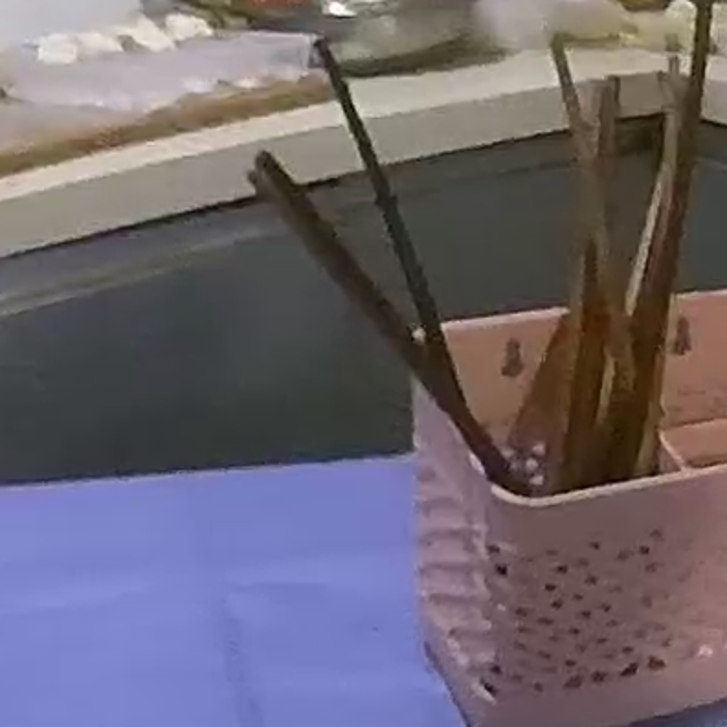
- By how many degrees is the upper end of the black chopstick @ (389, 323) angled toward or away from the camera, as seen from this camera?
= toward the camera by 35°
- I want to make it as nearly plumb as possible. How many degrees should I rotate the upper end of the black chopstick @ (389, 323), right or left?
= turn it right by 32°
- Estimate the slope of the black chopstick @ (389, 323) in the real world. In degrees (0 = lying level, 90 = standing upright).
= 55°
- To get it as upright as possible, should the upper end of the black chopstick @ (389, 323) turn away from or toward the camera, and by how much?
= turn it away from the camera by 18°
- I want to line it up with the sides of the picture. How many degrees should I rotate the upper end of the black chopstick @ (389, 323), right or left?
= turn it right by 39°
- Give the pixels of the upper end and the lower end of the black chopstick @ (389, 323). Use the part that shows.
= (251, 160) and (519, 493)
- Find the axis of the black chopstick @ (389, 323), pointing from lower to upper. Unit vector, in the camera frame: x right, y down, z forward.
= x=-0.54, y=-0.63, z=-0.56
